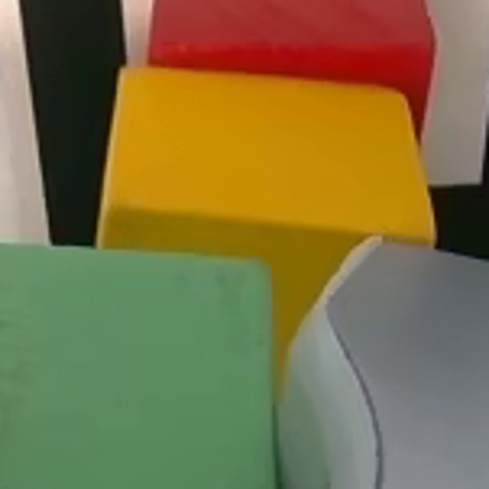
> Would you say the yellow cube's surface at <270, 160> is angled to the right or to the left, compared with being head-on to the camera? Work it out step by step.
Normal (right, down, forward): [0.14, -0.82, -0.56]
Result: right
